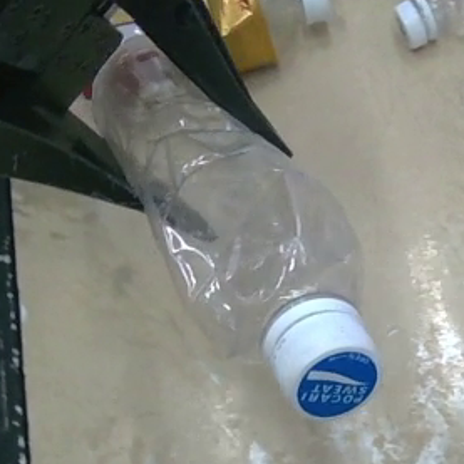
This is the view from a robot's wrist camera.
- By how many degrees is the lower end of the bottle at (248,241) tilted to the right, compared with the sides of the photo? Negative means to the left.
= 35
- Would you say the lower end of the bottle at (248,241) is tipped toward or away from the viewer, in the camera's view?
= Toward
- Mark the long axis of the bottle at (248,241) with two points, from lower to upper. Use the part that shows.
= (361,404) and (113,47)
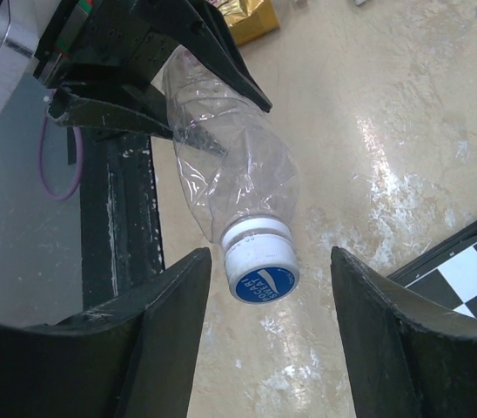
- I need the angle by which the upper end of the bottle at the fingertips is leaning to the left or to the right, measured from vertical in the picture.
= Left by 21°
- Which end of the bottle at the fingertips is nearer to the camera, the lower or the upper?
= Lower
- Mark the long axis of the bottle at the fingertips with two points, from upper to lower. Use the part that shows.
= (181,45) and (279,298)
